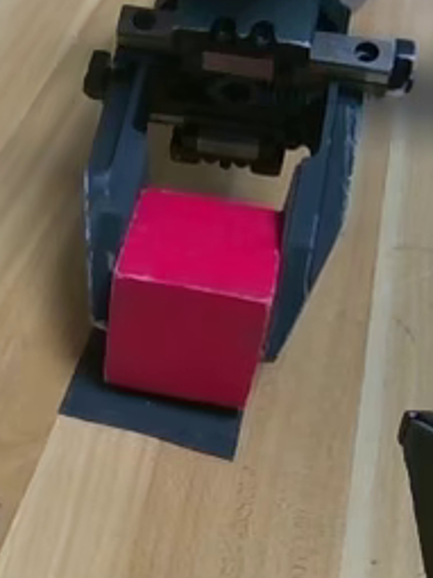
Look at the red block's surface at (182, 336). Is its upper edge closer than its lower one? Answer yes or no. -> yes
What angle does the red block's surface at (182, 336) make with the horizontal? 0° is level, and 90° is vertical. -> 88 deg
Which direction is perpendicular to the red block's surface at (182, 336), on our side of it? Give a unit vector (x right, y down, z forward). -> (-0.12, 0.60, -0.79)
